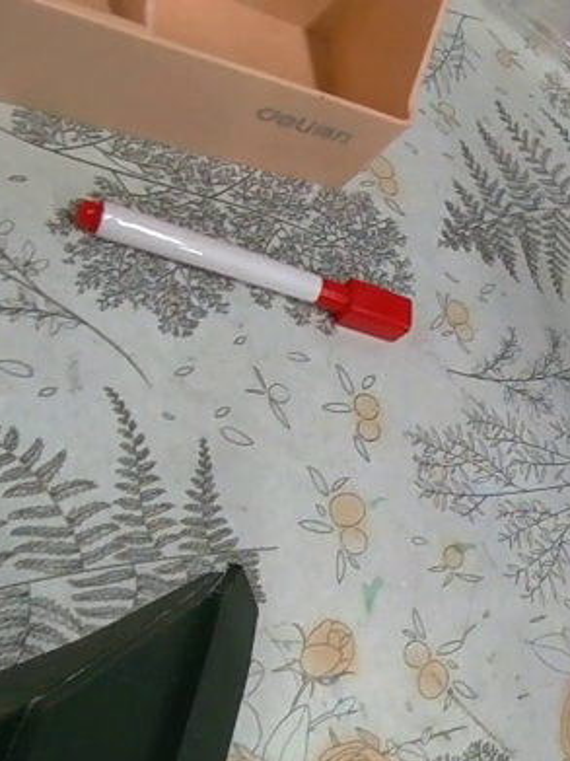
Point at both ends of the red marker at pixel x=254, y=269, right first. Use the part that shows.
x=411, y=323 and x=76, y=209
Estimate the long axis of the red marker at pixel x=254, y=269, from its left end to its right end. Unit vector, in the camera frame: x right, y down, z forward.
x=0.90, y=0.23, z=0.38
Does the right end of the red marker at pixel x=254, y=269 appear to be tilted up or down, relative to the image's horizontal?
down
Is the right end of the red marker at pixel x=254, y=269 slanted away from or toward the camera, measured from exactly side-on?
away
